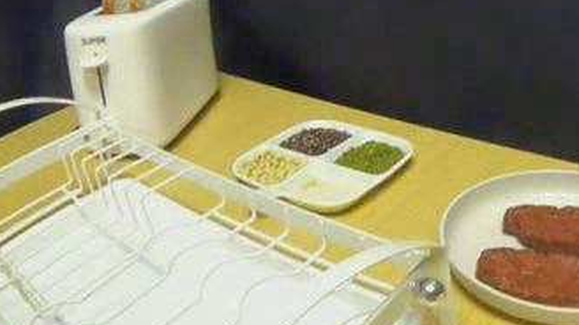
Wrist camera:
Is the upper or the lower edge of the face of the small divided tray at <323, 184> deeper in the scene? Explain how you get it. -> Normal (right, down, forward): x=-0.10, y=-0.87, z=-0.48
Result: Upper.
